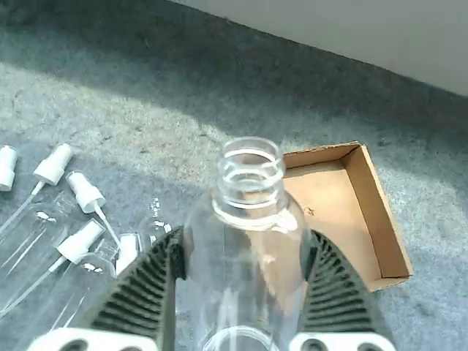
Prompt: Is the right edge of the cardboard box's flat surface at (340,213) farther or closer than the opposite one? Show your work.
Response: Normal (right, down, forward): (0.16, -0.32, -0.93)
Result: Farther.

